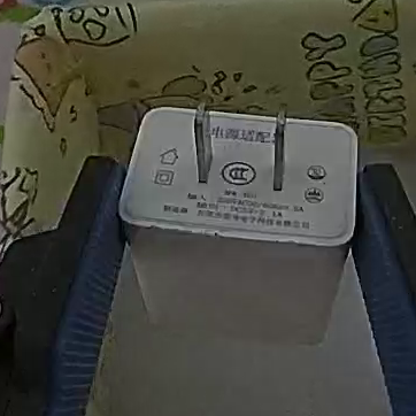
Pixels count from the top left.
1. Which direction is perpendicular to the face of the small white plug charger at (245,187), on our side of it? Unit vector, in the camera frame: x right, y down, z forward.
[-0.01, -0.51, -0.86]
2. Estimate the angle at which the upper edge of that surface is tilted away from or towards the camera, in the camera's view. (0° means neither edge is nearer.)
Away by 33 degrees
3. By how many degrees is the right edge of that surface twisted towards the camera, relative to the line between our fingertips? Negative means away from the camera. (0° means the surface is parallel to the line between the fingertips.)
0
